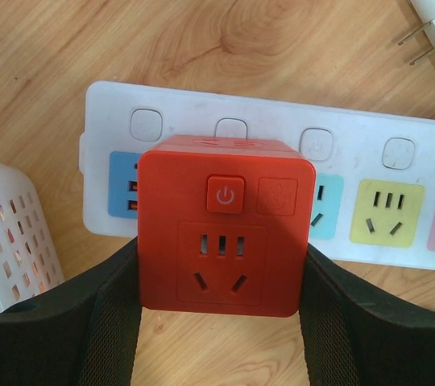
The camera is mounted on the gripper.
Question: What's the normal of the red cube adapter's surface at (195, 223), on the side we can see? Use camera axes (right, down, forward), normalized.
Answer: (-0.04, 0.22, -0.98)

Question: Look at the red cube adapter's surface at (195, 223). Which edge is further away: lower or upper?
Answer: lower

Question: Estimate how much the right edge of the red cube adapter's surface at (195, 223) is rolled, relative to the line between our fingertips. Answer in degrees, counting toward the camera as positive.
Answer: 1

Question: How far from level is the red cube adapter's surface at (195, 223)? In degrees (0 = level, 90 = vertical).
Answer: 1 degree

